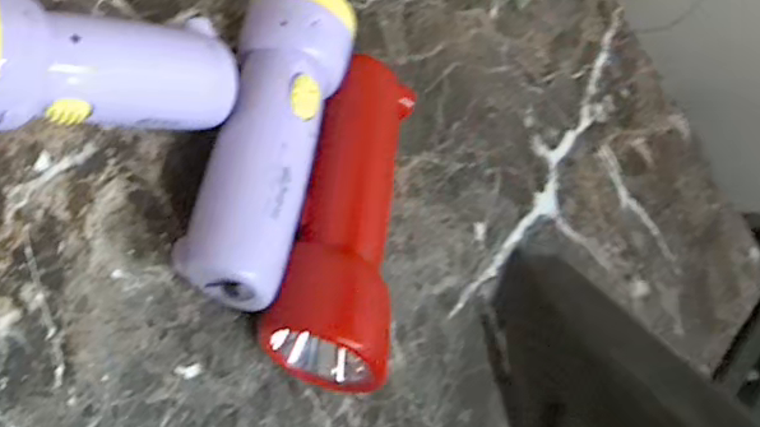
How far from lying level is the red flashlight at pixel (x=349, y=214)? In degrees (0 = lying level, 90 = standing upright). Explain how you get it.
Ends: upper (x=373, y=57); lower (x=322, y=388)
Axis, lower to upper (right, down, forward): (0.17, -0.85, 0.49)
Up: (0.71, -0.18, -0.68)
Result: 3 degrees

